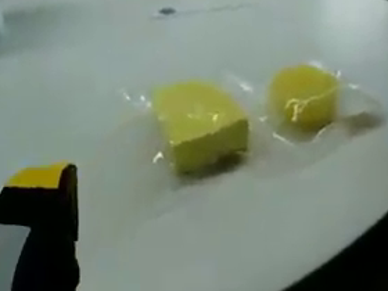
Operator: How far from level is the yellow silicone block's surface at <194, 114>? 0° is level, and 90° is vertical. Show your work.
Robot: Normal (right, down, forward): (-0.06, -0.72, -0.70)
Up: (-0.05, -0.74, -0.67)
Result: 2°
